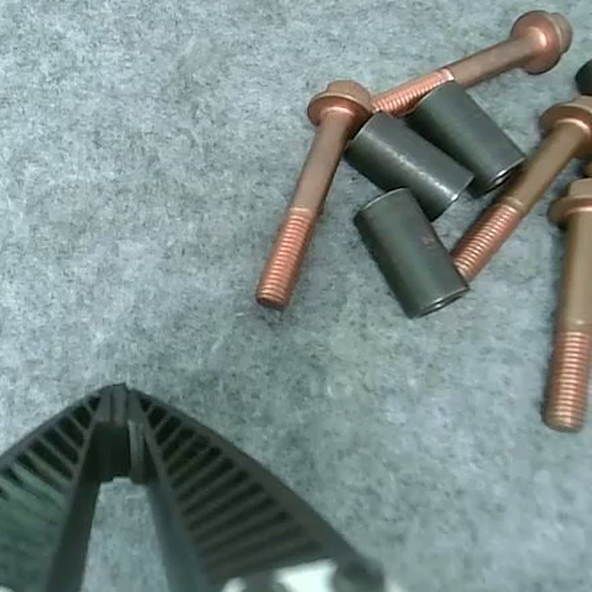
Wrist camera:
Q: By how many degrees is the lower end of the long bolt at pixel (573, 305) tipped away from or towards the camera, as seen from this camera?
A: Towards by 23 deg.
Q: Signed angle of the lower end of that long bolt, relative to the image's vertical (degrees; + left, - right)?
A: 3
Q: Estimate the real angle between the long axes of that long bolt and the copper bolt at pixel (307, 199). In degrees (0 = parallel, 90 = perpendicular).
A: 7 deg.
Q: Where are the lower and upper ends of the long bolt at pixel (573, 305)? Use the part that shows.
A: (567, 431) and (579, 179)
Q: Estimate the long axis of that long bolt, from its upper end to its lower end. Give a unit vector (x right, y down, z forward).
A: (-0.18, 0.92, -0.35)
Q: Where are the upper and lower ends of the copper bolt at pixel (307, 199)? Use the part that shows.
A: (349, 80) and (270, 307)
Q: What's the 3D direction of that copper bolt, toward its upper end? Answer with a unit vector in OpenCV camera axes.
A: (0.29, -0.88, 0.39)
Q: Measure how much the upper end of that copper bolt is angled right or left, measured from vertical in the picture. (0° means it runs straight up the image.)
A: Right by 19 deg.
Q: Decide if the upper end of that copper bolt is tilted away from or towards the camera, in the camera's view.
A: Away.
